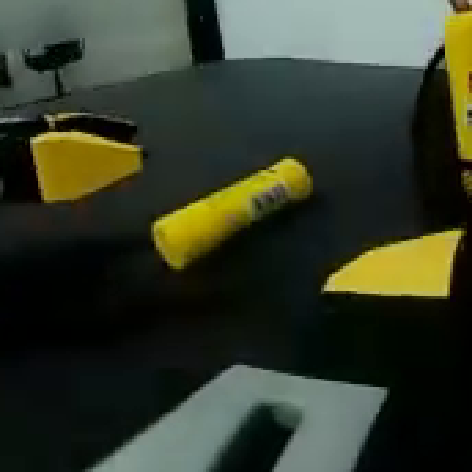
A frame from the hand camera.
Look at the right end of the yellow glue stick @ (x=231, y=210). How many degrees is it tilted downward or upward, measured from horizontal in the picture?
up by 27 degrees
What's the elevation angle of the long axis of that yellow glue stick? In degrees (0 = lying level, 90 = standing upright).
0 degrees
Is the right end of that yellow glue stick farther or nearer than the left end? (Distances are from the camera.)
farther
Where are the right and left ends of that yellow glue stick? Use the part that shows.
(x=306, y=170) and (x=156, y=248)
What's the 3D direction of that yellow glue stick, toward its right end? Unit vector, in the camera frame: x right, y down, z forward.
x=0.76, y=-0.44, z=0.48
